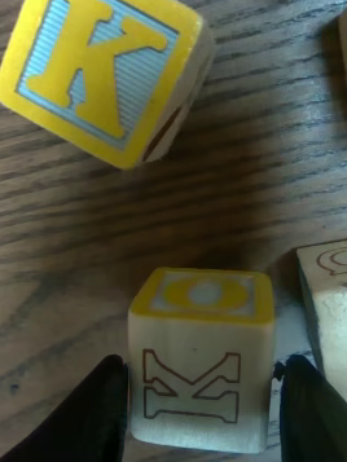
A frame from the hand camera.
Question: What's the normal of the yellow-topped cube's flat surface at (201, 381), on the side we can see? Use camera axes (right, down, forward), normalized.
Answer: [-0.22, 0.16, -0.96]

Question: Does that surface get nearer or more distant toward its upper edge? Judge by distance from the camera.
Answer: nearer

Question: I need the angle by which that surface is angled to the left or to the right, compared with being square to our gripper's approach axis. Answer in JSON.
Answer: {"direction": "left", "degrees": 10}

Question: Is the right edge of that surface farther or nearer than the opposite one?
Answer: nearer

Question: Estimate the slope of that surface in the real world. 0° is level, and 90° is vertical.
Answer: 6°

